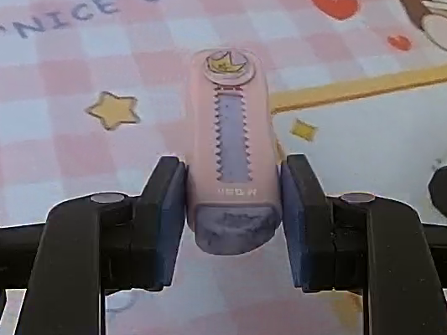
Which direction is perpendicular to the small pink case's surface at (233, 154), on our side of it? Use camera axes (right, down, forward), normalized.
(0.03, -0.67, -0.74)
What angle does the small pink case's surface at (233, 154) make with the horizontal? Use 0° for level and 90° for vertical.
8°
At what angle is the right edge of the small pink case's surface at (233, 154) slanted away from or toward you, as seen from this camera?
3° away
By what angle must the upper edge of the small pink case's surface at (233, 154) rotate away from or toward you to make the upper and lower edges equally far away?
turn it 44° toward me
